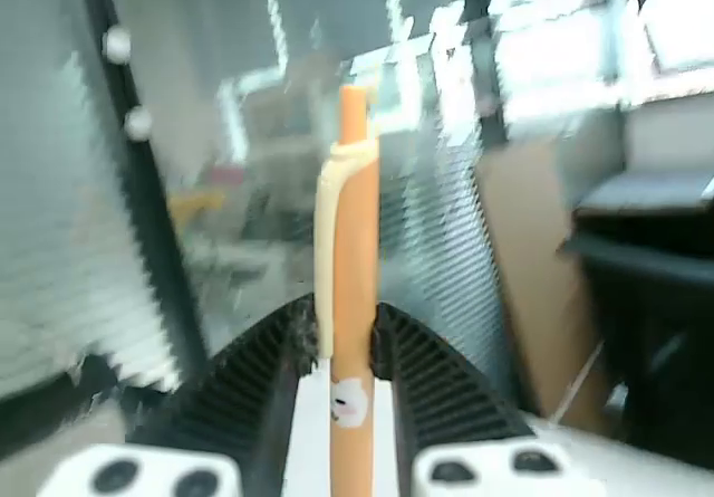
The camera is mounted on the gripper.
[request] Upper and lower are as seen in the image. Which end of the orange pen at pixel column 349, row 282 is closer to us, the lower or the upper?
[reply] The upper end
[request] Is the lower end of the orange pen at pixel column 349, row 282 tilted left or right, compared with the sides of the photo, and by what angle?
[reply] 0 degrees
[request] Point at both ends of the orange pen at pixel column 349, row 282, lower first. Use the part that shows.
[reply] column 349, row 496 and column 350, row 86
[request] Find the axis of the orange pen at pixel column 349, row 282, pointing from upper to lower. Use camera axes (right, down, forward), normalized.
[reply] x=0.00, y=0.98, z=0.21
